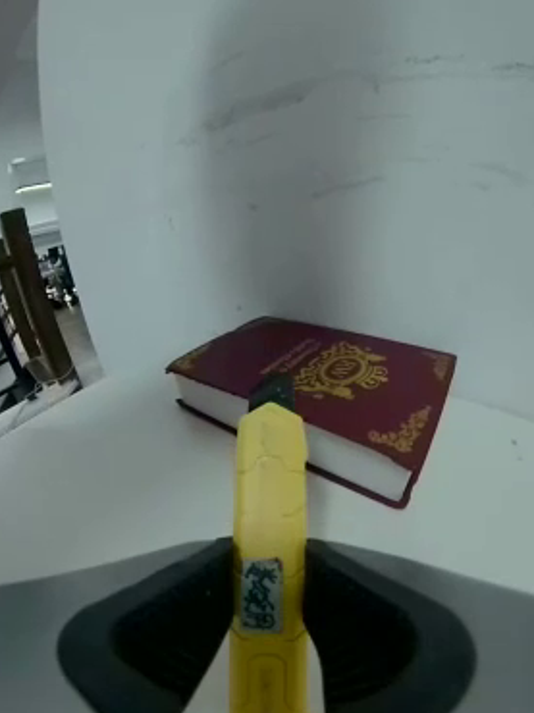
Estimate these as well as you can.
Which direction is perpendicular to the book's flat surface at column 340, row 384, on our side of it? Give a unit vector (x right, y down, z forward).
x=-0.09, y=-0.90, z=-0.44

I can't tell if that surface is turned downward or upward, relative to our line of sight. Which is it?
upward

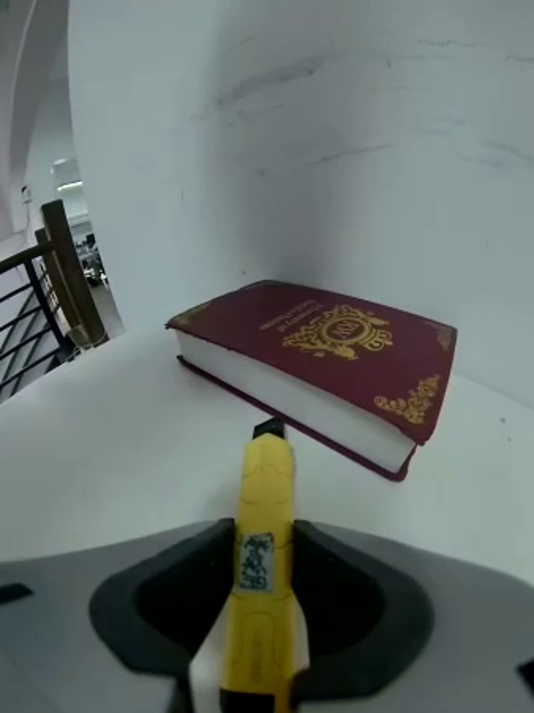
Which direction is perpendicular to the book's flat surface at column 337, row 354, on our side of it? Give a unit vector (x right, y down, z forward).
x=-0.06, y=-0.84, z=-0.54

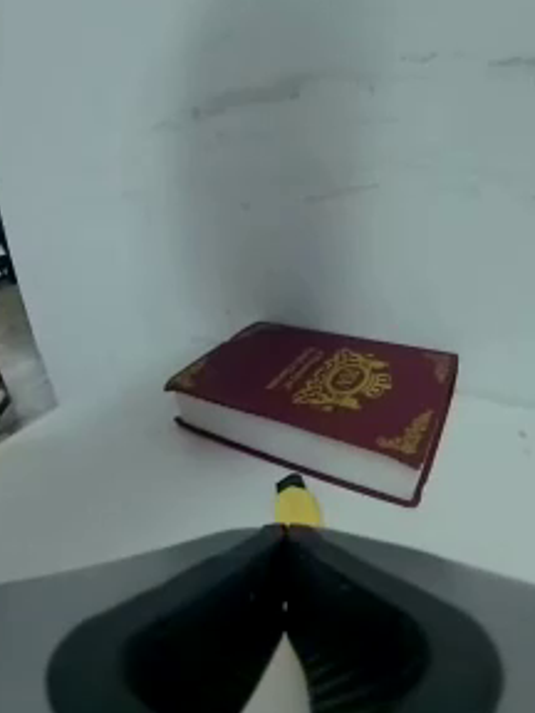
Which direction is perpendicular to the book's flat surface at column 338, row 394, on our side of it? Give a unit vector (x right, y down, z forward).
x=-0.10, y=-0.88, z=-0.46

